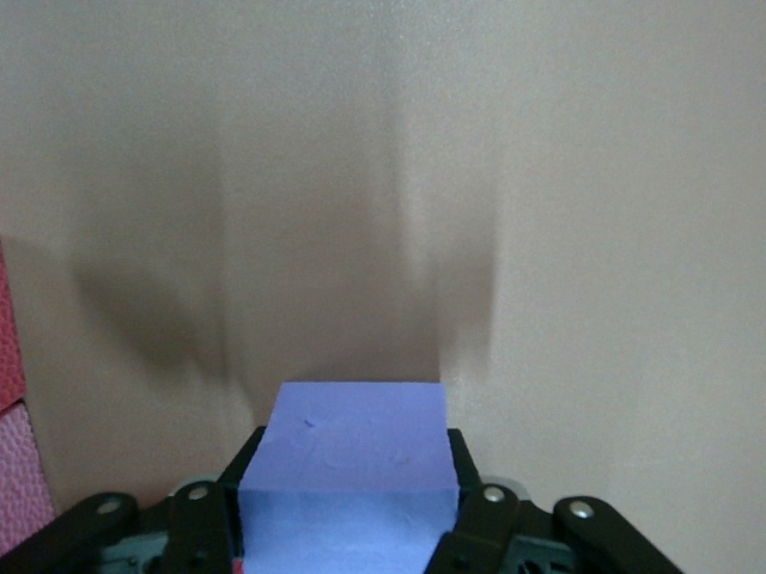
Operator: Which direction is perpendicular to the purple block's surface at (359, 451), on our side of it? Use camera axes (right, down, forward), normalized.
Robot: (0.03, -0.95, -0.30)
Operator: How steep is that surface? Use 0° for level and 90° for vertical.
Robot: 86 deg
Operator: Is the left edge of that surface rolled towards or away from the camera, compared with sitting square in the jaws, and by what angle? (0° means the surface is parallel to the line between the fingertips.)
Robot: towards the camera by 3 deg
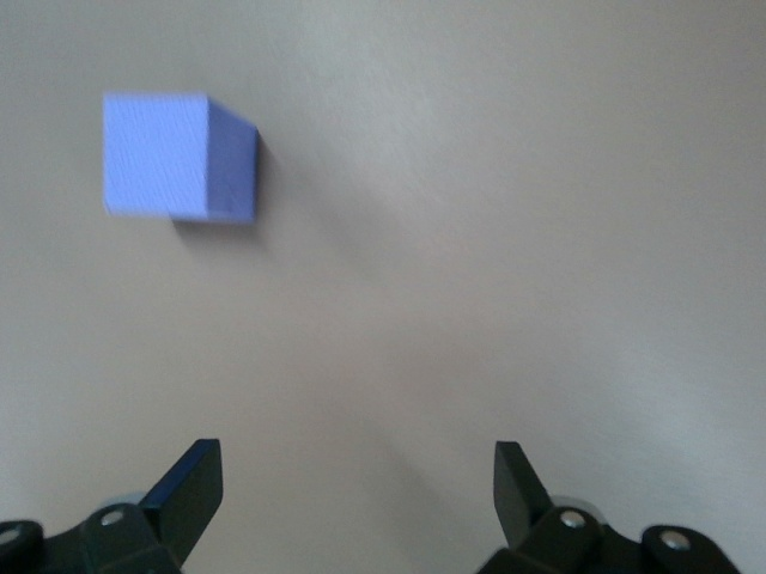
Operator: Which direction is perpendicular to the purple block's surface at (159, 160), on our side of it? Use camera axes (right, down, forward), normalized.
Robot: (-0.16, 0.08, -0.98)
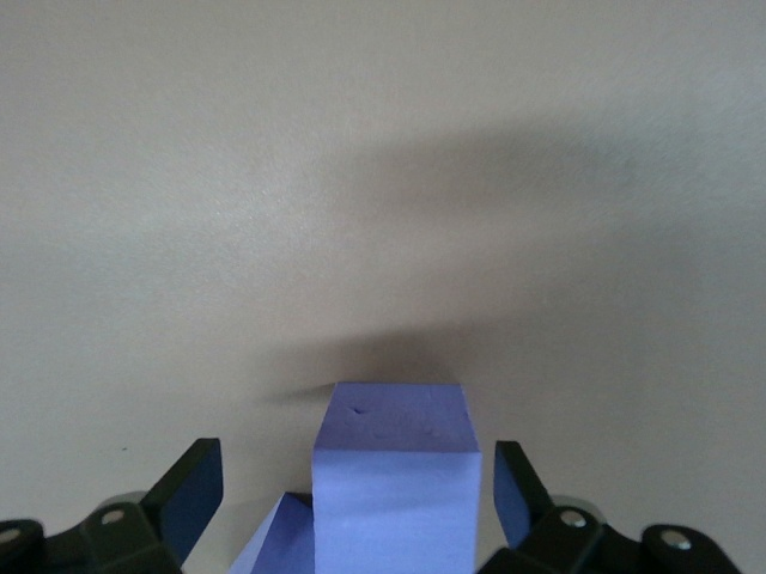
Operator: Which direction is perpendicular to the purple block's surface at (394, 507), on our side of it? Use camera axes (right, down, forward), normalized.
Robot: (-0.03, 0.19, -0.98)
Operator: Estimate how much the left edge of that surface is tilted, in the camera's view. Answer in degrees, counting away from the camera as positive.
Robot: 1
